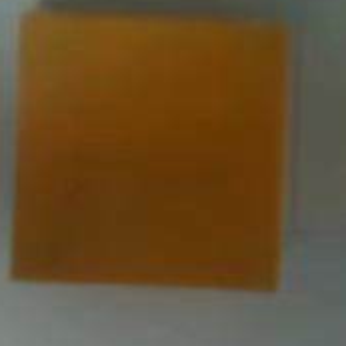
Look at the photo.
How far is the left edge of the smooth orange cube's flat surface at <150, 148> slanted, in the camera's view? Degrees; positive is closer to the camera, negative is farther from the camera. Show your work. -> Normal (right, down, forward): [0.03, 0.15, -0.99]
Result: 1
